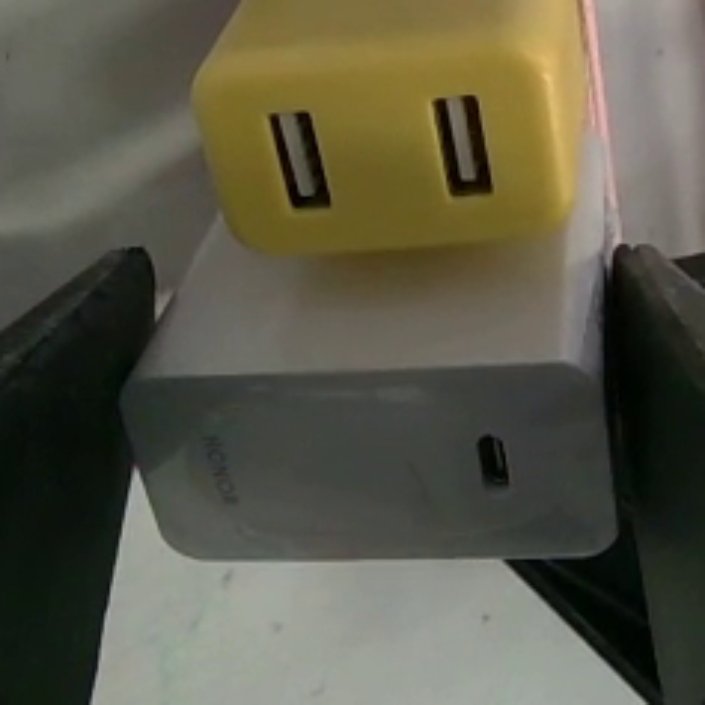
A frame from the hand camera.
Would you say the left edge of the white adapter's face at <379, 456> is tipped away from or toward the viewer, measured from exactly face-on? Away from the viewer
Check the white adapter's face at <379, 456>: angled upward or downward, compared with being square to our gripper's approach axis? Upward
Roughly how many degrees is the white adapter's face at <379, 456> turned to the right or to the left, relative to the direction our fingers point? 5° to the left
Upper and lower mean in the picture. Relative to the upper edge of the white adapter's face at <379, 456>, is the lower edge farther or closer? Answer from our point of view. Farther
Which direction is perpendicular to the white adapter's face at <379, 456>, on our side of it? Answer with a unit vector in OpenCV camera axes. x=-0.14, y=0.61, z=-0.78
